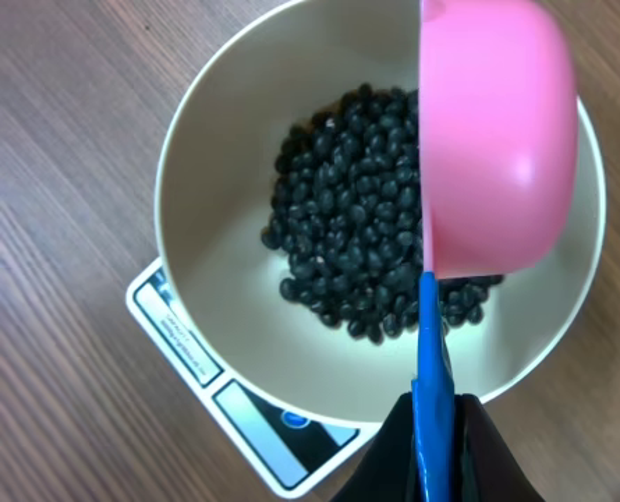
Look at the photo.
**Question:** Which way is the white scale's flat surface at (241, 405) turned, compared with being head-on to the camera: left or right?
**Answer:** Left.

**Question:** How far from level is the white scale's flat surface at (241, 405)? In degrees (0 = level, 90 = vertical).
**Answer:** 7 degrees.

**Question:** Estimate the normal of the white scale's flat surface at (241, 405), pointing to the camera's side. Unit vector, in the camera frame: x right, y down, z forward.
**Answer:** [-0.38, 0.00, -0.93]

